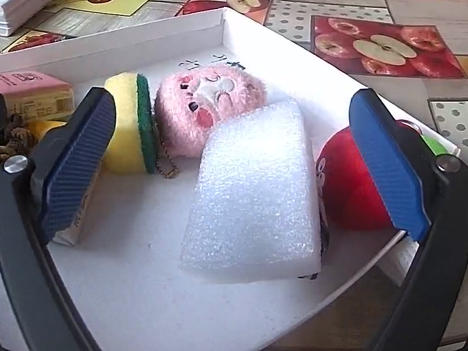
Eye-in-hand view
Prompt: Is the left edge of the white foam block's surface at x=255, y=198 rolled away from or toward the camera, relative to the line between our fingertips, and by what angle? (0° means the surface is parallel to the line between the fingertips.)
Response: away from the camera by 20 degrees

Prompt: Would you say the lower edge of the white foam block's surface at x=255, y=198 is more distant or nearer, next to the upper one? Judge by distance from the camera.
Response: nearer

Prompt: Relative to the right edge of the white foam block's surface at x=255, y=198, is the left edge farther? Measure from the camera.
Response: yes

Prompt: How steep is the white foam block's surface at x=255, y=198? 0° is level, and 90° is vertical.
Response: 21 degrees

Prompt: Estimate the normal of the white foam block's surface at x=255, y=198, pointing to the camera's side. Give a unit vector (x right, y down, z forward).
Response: [-0.34, -0.62, -0.71]

